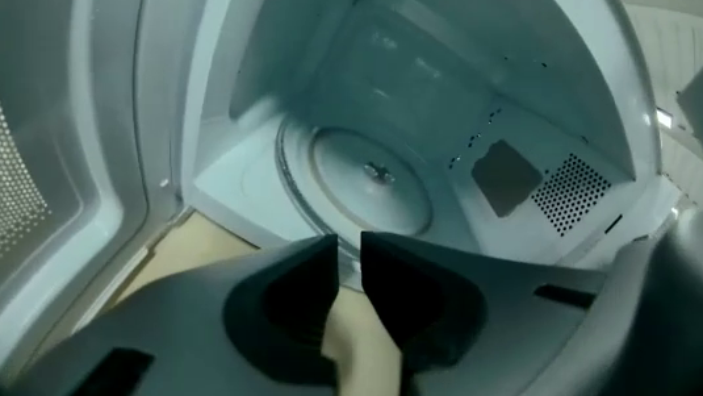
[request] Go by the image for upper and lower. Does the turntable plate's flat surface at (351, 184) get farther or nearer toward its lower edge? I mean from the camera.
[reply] Nearer
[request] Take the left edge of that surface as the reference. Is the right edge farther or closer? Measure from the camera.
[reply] Farther
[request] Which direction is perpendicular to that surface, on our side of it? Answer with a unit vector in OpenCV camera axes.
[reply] (0.51, -0.58, -0.63)
